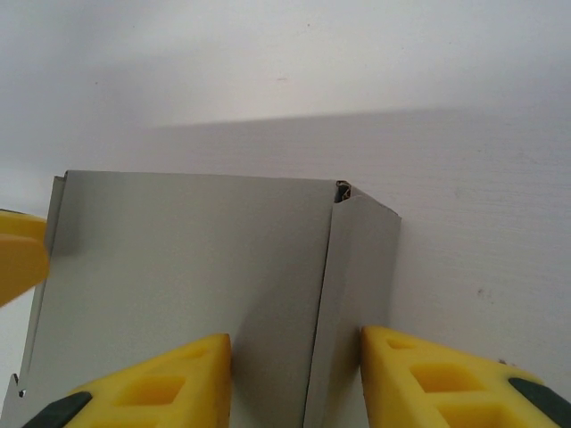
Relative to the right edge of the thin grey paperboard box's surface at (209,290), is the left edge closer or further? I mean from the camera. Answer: Further
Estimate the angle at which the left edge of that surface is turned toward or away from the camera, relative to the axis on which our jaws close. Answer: Away by 31 degrees
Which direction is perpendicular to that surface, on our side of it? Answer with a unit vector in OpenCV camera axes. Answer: (-0.53, -0.17, -0.83)
